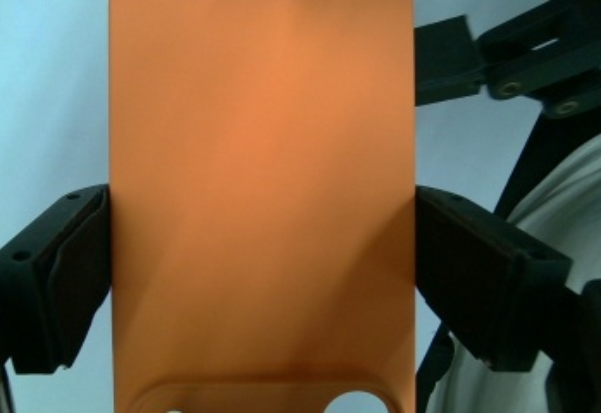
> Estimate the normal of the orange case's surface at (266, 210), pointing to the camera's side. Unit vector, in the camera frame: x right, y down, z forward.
[0.20, 0.01, -0.98]
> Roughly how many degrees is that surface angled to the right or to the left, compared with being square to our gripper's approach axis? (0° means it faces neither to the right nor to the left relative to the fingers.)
To the right by 2°
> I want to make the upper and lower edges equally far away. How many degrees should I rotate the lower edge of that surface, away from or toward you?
Turn it toward me by 1°
